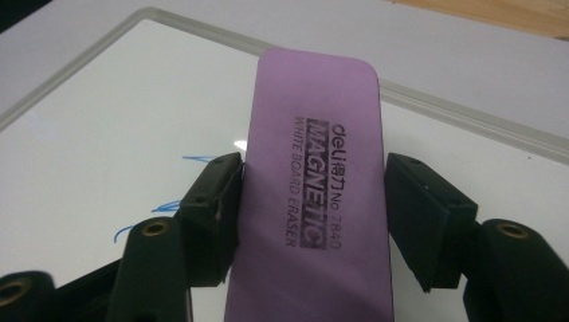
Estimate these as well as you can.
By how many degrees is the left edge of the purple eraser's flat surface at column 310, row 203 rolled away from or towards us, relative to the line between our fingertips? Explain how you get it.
Normal (right, down, forward): x=0.02, y=-0.35, z=-0.93
Line between the fingertips: x=1.00, y=0.01, z=0.01
Result: Towards by 1 degree.
